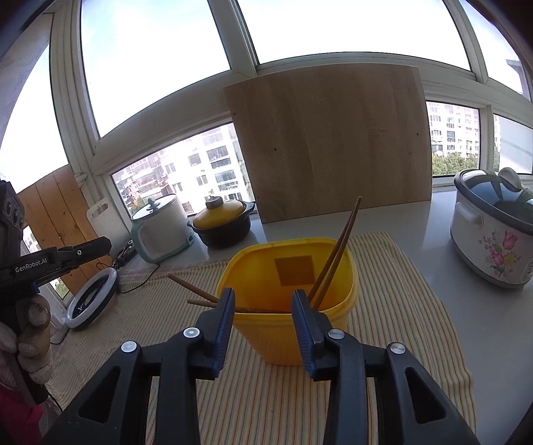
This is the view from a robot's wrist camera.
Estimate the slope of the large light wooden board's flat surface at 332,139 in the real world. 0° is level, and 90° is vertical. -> 87°.
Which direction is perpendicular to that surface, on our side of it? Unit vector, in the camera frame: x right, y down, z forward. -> x=-0.12, y=0.44, z=-0.89
